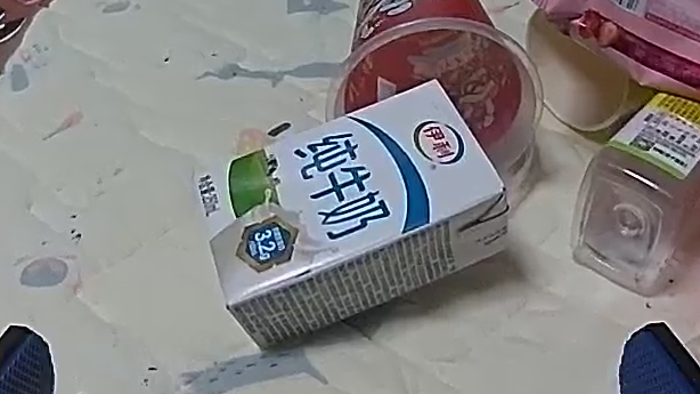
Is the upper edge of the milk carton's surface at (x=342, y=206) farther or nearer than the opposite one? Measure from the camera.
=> Farther.
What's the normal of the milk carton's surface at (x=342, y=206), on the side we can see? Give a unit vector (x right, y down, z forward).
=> x=-0.18, y=-0.55, z=-0.81
